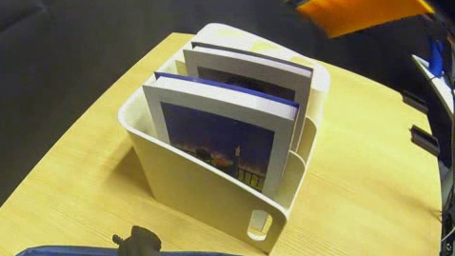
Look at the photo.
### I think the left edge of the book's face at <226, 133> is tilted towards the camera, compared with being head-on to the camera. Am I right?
No

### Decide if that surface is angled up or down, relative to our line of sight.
Down

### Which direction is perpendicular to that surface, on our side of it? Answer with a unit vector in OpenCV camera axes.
(-0.37, 0.60, -0.71)

